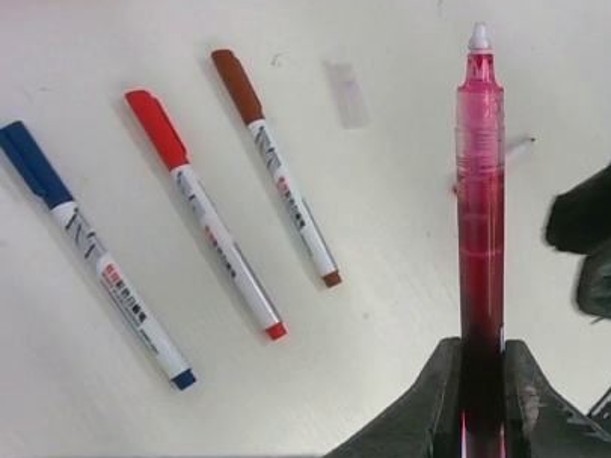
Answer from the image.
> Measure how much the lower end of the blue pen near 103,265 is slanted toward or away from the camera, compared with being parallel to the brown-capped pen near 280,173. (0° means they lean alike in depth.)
0 degrees
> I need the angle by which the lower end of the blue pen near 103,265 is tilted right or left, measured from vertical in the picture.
36 degrees right
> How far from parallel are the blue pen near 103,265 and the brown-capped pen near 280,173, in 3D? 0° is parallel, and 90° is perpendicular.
7 degrees
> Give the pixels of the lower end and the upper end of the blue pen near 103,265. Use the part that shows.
189,386 and 3,126
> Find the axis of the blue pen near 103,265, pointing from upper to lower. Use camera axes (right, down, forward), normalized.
(0.52, 0.85, -0.05)
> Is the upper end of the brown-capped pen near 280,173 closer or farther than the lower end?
farther
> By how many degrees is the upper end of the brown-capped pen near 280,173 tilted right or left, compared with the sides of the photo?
25 degrees left
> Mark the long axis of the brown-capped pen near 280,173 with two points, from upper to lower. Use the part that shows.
221,48 and 334,286
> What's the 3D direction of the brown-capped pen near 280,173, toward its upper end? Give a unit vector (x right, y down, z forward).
(-0.41, -0.91, 0.09)
